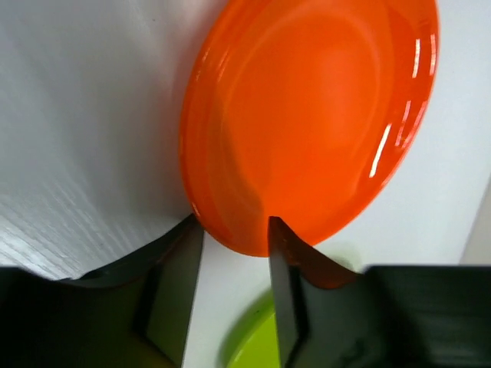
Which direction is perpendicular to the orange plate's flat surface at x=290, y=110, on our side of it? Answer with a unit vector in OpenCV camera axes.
[0.52, 0.43, -0.74]
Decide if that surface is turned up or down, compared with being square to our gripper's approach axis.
up
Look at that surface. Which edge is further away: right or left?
right
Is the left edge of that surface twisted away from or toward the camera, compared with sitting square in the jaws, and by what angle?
toward by 32°
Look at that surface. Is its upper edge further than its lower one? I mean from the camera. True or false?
false
